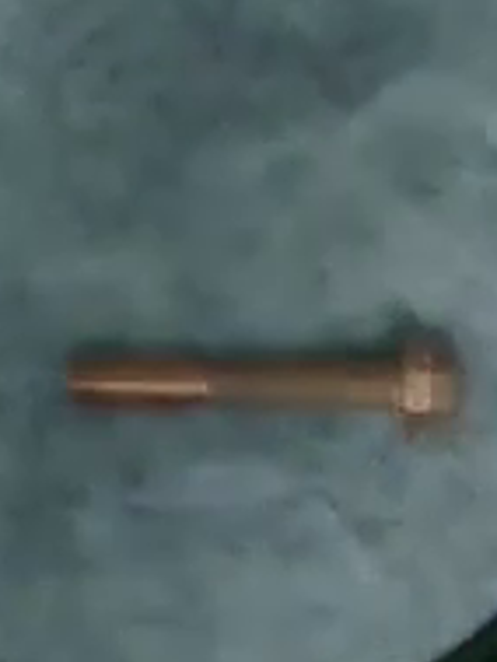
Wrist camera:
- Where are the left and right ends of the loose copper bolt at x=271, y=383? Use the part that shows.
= x=67, y=380 and x=459, y=385
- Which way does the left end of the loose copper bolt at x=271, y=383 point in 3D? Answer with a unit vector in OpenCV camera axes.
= x=-0.95, y=-0.03, z=0.31
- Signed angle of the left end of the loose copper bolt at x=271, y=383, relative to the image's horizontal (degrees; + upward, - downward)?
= 1
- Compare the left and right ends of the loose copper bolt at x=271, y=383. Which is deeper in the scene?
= the left end
